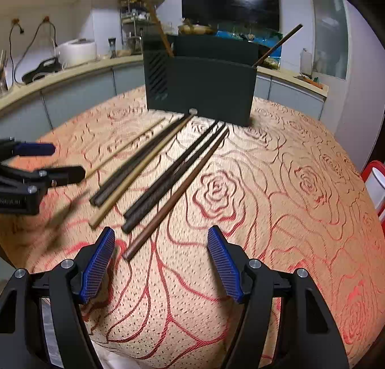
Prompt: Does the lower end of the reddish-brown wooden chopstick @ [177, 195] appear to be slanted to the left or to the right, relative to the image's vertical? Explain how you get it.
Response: Ends: lower [124, 259]; upper [227, 130]
Result: to the left

